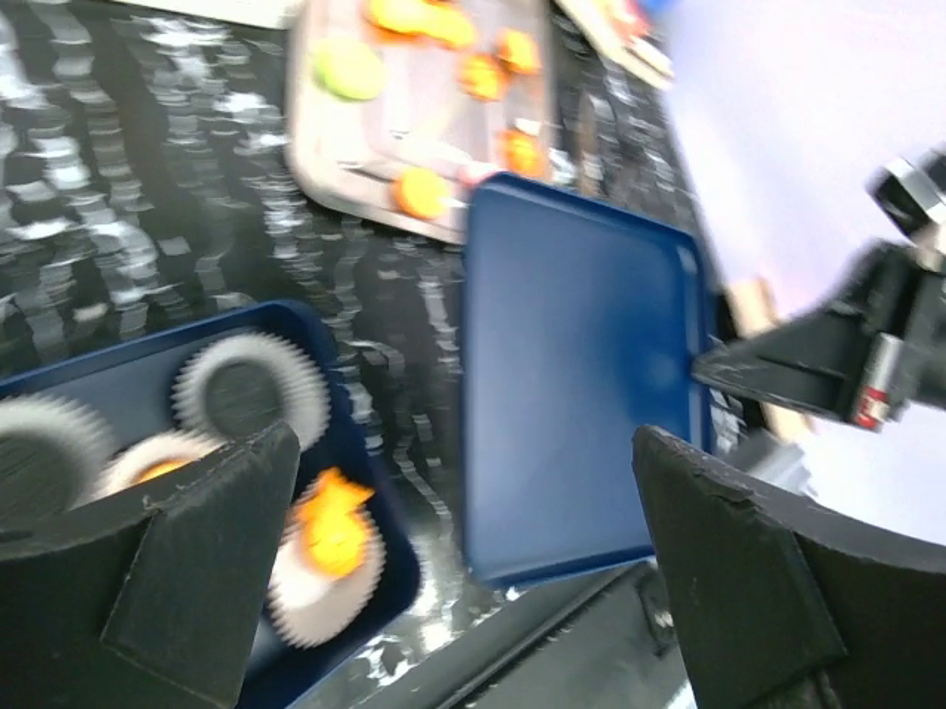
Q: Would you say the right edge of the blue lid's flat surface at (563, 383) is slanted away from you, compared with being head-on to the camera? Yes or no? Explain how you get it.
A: Normal (right, down, forward): (0.59, -0.08, -0.80)
Result: yes
